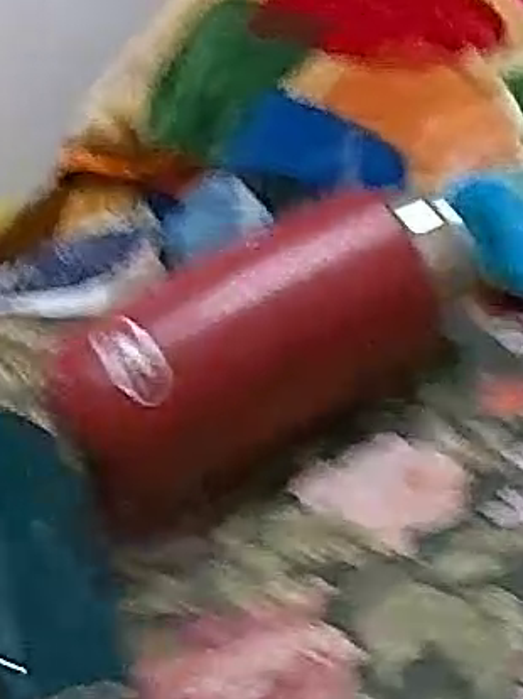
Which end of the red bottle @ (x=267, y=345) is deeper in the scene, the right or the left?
Right
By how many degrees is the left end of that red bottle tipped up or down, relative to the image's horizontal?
Down by 29 degrees
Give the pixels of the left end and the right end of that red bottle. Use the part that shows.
(x=75, y=466) and (x=471, y=243)
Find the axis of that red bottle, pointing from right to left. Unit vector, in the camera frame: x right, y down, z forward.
x=-0.85, y=0.43, z=-0.30
